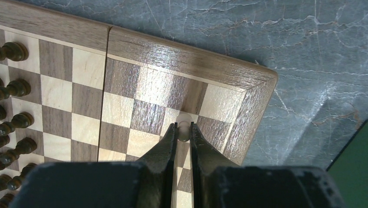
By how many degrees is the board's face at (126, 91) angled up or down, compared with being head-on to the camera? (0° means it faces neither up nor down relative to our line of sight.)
18° down
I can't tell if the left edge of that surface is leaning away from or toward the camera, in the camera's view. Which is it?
away from the camera
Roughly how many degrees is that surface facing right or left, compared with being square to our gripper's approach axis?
5° left
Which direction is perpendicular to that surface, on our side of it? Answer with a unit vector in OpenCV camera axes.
(-0.08, 0.35, -0.93)
